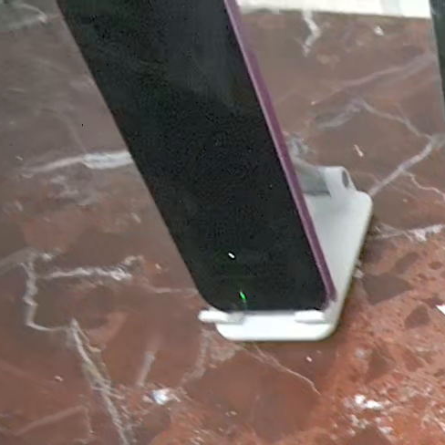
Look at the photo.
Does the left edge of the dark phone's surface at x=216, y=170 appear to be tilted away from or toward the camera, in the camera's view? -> Away.
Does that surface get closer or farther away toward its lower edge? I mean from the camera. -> Farther away.
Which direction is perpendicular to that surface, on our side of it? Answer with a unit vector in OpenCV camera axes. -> x=-0.48, y=0.39, z=-0.79
